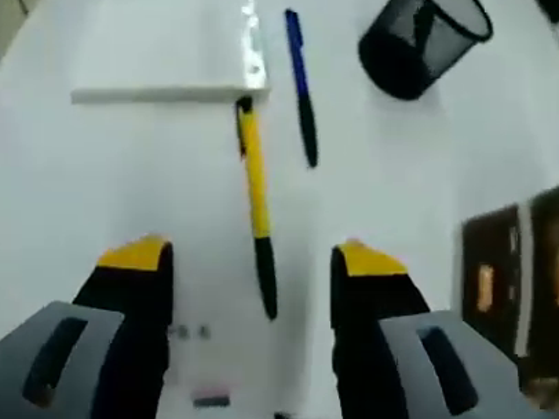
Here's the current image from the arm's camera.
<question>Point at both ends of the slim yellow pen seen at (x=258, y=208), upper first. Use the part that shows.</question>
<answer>(x=246, y=96) and (x=271, y=319)</answer>
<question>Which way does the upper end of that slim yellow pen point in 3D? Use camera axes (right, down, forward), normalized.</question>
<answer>[-0.13, -0.98, 0.13]</answer>
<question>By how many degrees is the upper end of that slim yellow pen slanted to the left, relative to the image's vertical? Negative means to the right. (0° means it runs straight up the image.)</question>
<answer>6</answer>
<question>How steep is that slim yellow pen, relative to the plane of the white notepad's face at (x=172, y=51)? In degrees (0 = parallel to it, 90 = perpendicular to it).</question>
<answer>0 deg</answer>
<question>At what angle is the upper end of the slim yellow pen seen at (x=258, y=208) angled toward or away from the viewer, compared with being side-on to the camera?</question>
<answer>9 deg away</answer>
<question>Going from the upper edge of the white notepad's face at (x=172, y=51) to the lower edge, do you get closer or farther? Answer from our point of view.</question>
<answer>closer</answer>
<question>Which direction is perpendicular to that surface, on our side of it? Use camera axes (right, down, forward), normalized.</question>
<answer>[0.24, -0.16, -0.96]</answer>
